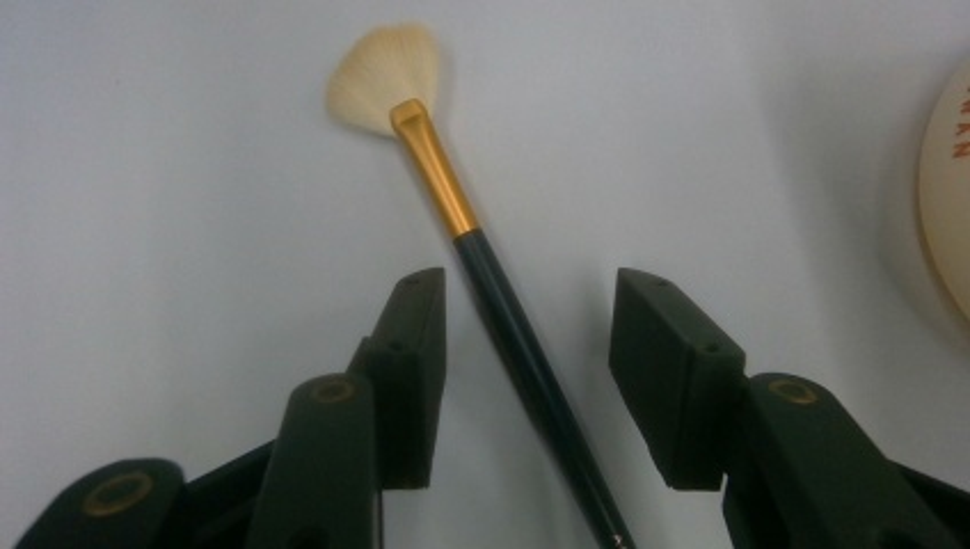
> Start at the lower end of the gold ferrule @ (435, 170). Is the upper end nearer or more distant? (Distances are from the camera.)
More distant.
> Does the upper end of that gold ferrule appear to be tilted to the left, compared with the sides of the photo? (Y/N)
Y
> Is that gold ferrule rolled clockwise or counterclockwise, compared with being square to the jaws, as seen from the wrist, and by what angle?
29° CCW.
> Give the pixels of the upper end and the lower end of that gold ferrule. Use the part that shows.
(402, 103) and (466, 233)
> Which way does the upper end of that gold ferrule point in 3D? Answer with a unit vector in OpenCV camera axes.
x=-0.43, y=-0.89, z=0.16
